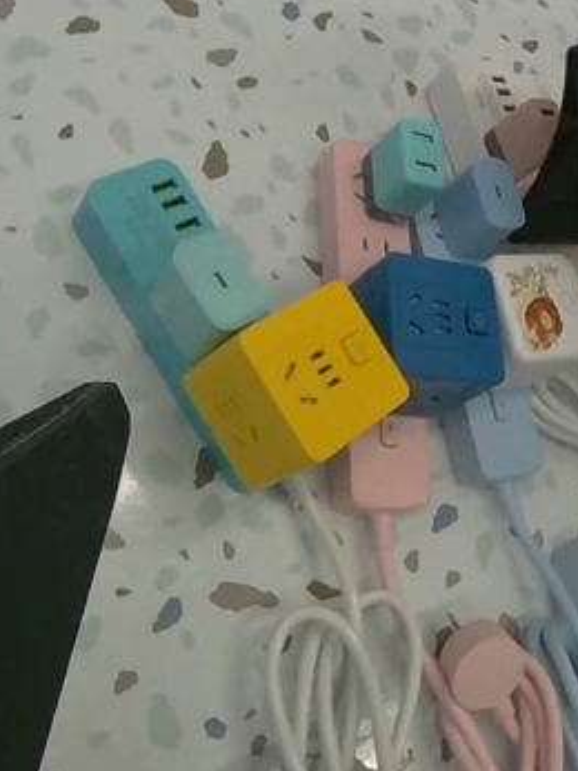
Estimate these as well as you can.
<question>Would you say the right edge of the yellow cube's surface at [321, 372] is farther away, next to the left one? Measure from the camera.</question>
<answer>Yes</answer>
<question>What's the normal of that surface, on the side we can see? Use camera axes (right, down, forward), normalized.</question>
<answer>(0.44, -0.27, -0.86)</answer>
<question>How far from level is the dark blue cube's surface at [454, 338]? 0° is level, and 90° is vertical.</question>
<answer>1°</answer>
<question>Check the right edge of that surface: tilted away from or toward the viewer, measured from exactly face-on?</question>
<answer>Away</answer>
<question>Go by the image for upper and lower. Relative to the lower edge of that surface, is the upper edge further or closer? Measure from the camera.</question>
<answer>Further</answer>
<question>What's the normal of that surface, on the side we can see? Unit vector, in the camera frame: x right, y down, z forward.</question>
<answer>(0.38, -0.29, -0.88)</answer>
